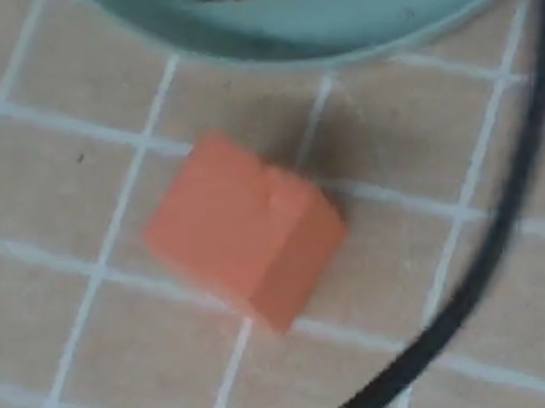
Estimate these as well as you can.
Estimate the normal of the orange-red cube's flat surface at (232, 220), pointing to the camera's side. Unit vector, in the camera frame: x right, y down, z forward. [-0.28, -0.30, -0.91]
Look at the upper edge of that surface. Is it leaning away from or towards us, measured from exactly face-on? Away.
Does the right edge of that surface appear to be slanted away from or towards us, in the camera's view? Towards.
